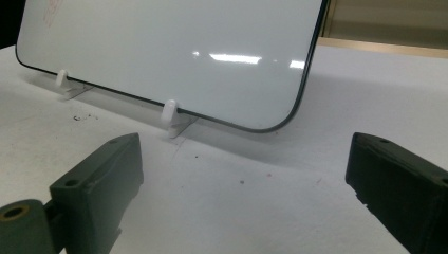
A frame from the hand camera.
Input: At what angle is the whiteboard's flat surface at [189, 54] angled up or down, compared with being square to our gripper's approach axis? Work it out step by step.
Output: Normal (right, down, forward): x=-0.39, y=-0.05, z=-0.92
Fingers: x=-0.01, y=-0.31, z=0.95
Result: 21° up.
